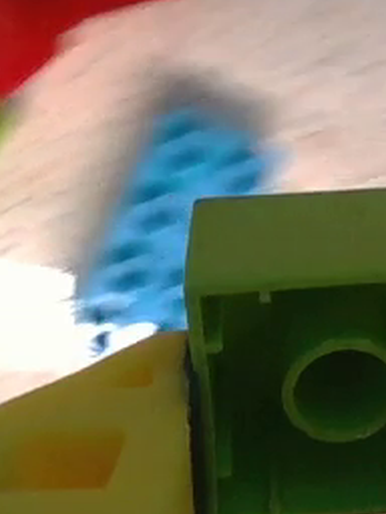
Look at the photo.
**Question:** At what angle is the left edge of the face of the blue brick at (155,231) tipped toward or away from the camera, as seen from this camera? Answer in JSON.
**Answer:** {"direction": "toward", "degrees": 2}

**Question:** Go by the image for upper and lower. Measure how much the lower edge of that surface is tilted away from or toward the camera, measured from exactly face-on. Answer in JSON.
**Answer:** {"direction": "away", "degrees": 17}

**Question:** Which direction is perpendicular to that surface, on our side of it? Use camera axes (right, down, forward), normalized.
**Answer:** x=0.07, y=0.31, z=-0.95

